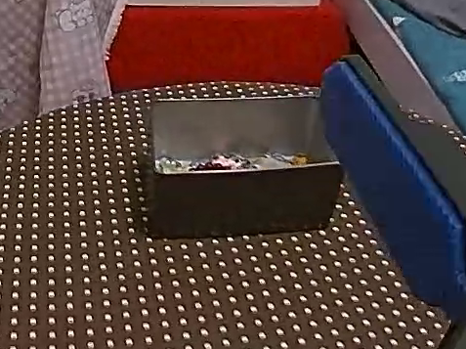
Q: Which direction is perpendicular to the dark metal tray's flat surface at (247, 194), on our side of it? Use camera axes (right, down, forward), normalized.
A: x=0.15, y=0.64, z=-0.75
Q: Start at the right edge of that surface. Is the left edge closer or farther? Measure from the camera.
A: Closer
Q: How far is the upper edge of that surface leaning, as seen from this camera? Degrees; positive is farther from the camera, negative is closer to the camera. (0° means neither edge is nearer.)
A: -43
